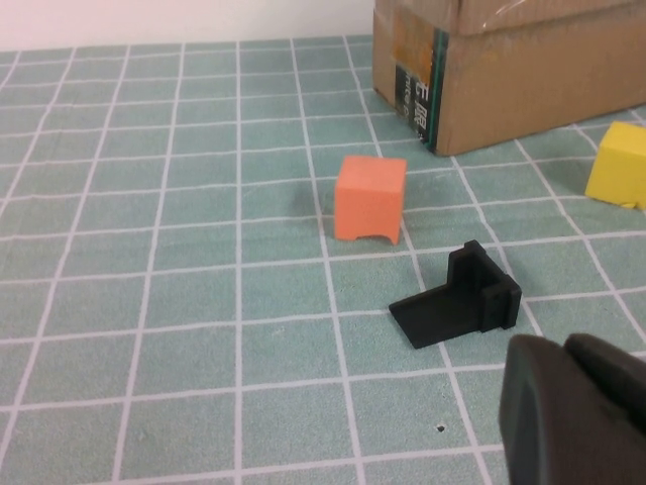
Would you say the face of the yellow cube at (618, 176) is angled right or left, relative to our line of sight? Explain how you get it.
Normal (right, down, forward): (-0.56, 0.55, -0.62)
Result: left
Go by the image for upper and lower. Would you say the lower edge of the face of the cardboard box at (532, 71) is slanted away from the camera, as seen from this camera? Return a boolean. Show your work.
Normal (right, down, forward): (0.39, 0.61, -0.69)
Result: true
